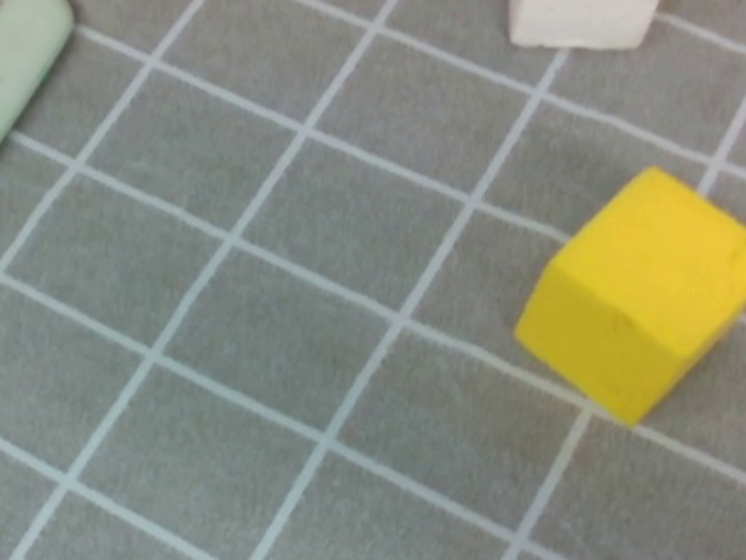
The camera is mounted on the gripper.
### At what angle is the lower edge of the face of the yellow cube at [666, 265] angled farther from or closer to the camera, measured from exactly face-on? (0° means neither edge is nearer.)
Closer by 32 degrees.

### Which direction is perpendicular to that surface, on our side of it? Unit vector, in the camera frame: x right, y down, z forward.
(0.10, -0.51, -0.85)

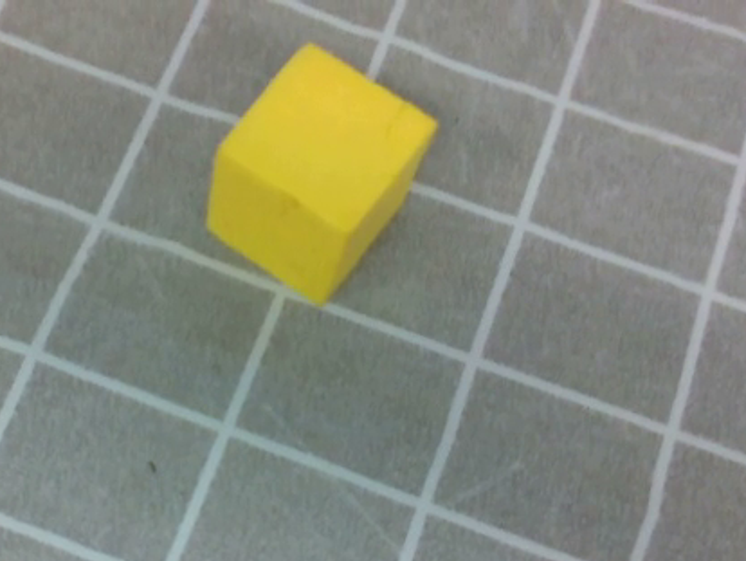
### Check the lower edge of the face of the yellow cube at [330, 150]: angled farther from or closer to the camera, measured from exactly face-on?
Closer.

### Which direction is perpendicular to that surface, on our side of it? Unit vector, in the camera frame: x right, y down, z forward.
(0.20, -0.45, -0.87)

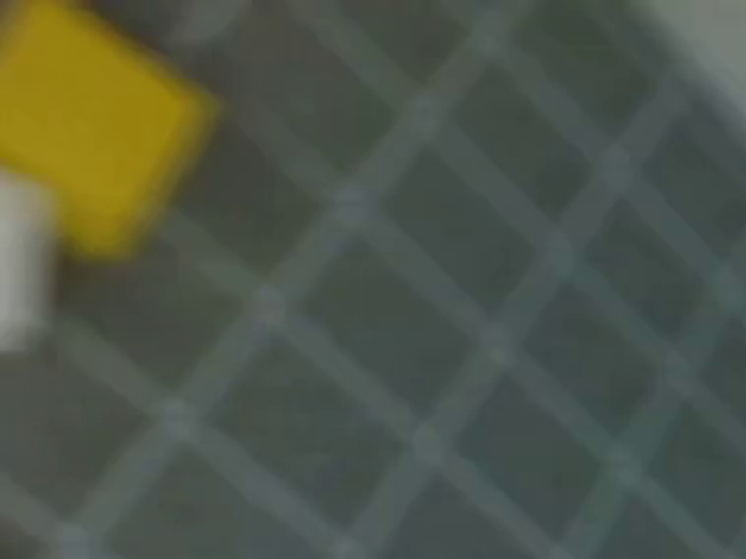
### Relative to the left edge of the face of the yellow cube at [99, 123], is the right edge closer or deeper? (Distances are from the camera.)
Deeper.

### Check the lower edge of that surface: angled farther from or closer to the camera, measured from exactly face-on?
Closer.

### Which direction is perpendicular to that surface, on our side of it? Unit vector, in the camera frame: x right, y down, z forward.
(0.45, -0.26, -0.85)

